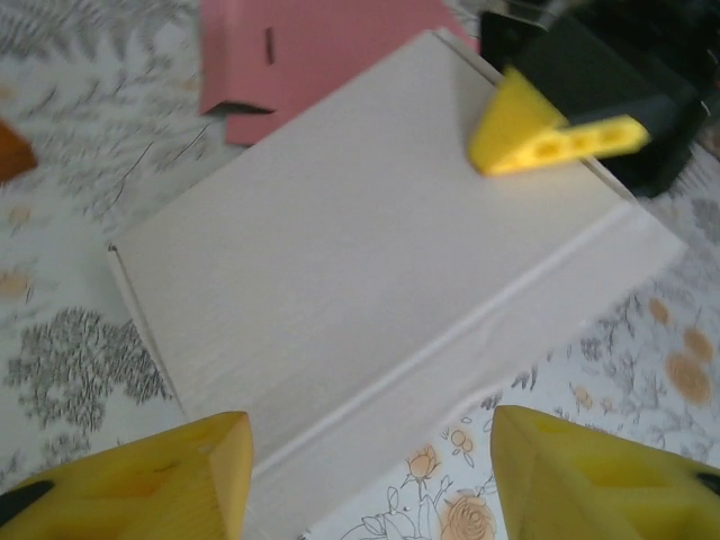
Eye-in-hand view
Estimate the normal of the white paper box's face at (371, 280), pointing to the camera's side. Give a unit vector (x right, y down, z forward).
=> (-0.16, -0.41, -0.90)
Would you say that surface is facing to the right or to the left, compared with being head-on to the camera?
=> To the left.
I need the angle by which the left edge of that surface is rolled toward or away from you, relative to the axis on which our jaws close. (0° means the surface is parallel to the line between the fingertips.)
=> Away from me by 7°.
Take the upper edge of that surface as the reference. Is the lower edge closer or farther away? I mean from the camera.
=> Closer.
